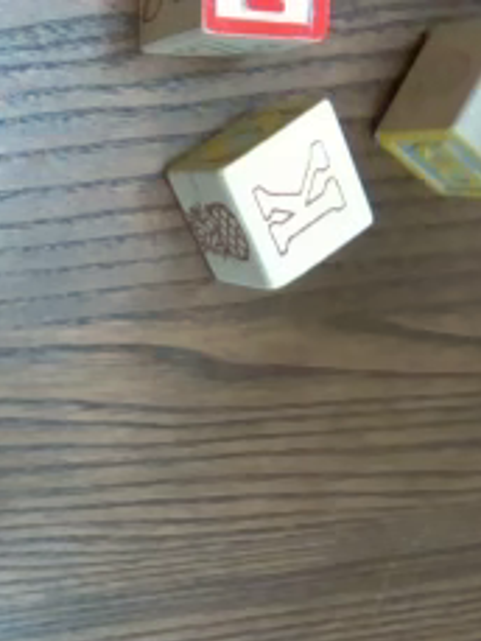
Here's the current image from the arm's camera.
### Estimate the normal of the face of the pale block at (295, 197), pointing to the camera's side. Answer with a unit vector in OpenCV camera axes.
[0.48, 0.14, -0.87]

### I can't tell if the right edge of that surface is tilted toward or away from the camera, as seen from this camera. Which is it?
Away.

